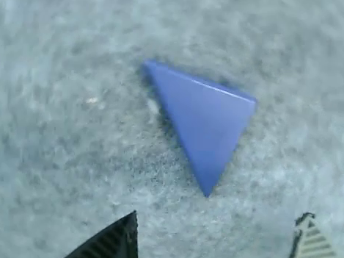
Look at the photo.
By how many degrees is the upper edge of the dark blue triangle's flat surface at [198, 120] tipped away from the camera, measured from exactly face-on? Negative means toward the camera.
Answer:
-13
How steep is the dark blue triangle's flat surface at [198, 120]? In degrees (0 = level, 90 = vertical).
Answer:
3°.
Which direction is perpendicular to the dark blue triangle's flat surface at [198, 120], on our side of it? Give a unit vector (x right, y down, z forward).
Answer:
x=0.03, y=0.26, z=-0.97
